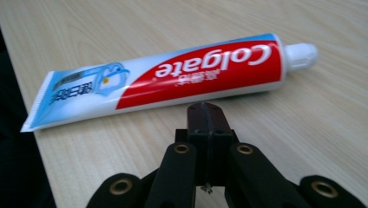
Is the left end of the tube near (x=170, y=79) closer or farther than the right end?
Farther
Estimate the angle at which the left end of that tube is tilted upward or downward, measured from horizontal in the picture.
Down by 10 degrees
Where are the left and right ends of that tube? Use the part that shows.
(x=13, y=107) and (x=317, y=53)
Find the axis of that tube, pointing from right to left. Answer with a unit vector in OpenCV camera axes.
(-0.97, 0.15, 0.18)
